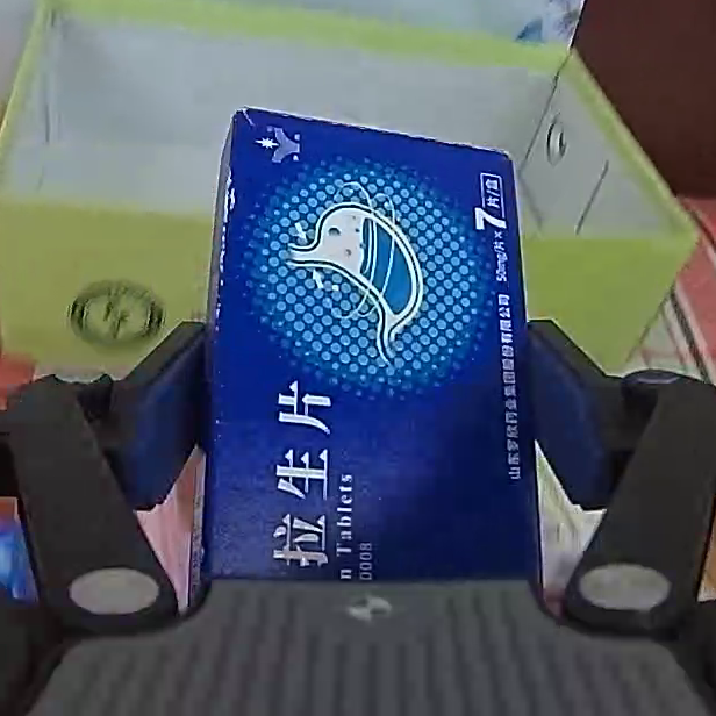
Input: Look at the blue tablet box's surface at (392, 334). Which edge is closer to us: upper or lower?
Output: Lower.
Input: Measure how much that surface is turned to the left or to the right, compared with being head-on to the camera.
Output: Right by 17 deg.
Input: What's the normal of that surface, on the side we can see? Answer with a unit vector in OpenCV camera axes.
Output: x=0.23, y=-0.33, z=-0.92
